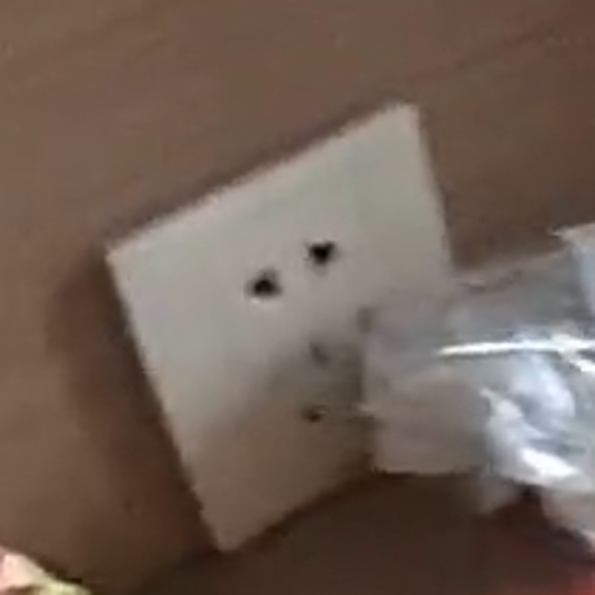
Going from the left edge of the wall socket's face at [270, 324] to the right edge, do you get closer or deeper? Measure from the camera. deeper
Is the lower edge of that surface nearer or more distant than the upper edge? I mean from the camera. more distant
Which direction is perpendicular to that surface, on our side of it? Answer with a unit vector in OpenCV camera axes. x=0.35, y=0.27, z=-0.90
